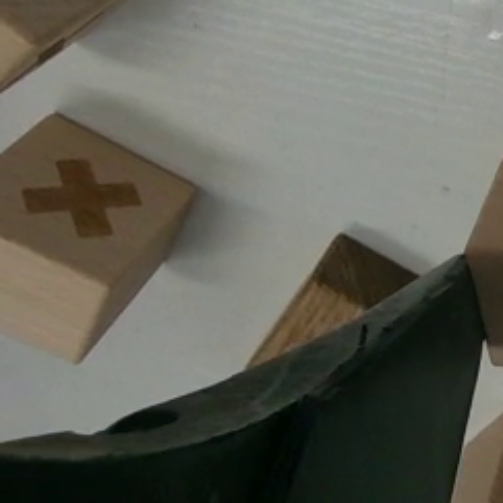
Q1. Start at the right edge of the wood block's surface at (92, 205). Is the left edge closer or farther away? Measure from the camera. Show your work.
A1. Normal (right, down, forward): x=0.27, y=-0.55, z=-0.79
Result: closer

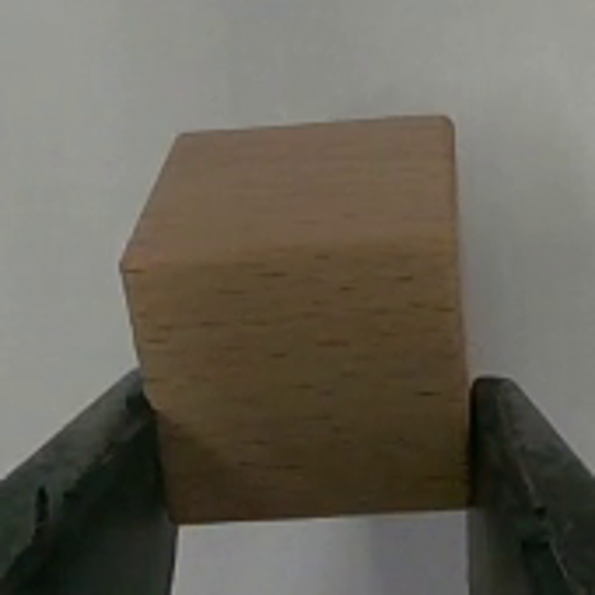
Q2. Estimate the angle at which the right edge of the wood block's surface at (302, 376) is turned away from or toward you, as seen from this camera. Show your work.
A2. Normal (right, down, forward): x=-0.10, y=0.45, z=-0.89
Result: 7° toward

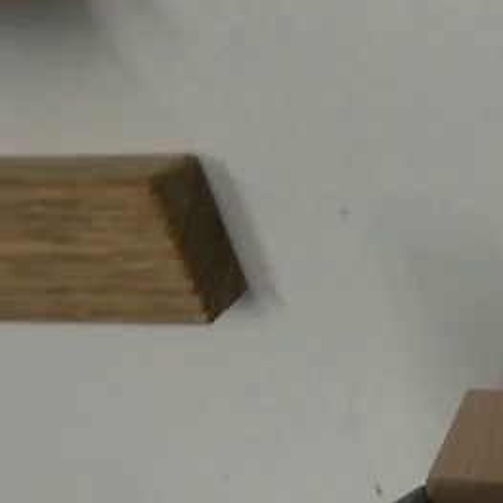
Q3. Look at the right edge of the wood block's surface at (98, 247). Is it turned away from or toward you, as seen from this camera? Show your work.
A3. Normal (right, down, forward): x=-0.48, y=0.44, z=-0.76
Result: toward

